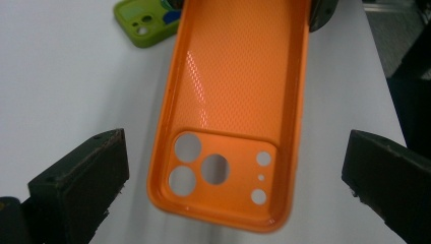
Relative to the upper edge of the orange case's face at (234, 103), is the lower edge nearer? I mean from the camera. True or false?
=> True
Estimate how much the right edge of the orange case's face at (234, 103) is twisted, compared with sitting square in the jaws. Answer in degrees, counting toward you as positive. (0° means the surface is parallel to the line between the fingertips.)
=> 6
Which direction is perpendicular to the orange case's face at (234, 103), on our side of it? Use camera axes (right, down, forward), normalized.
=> (-0.10, -0.22, -0.97)
